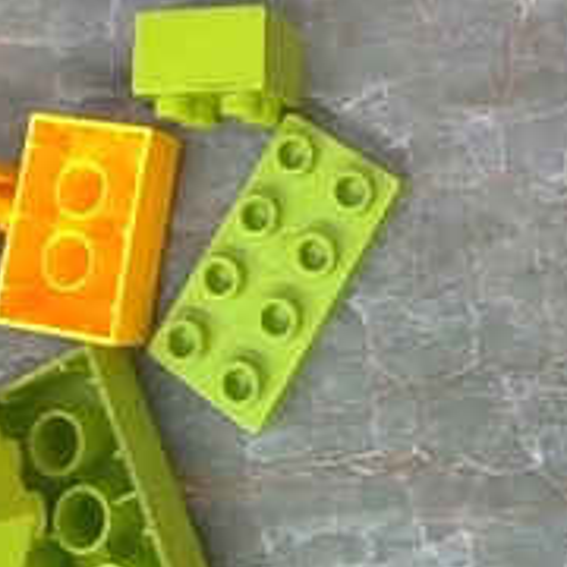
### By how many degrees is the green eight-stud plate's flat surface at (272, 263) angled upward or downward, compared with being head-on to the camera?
up by 3°

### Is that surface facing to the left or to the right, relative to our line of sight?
left

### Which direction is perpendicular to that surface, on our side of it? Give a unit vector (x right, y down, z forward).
(-0.28, -0.04, -0.96)

